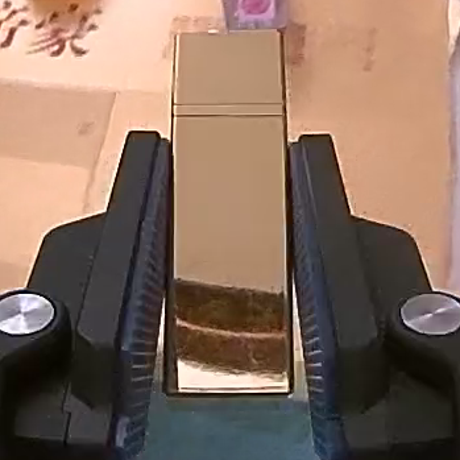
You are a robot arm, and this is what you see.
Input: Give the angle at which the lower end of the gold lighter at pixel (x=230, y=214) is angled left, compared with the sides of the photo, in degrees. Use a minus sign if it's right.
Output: 0
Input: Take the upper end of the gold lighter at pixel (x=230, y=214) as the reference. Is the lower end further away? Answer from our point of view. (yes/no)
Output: No.
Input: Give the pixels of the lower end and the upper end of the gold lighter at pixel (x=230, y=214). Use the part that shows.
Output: (x=230, y=395) and (x=230, y=31)
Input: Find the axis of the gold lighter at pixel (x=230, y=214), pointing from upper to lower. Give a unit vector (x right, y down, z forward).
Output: x=0.00, y=0.94, z=-0.34
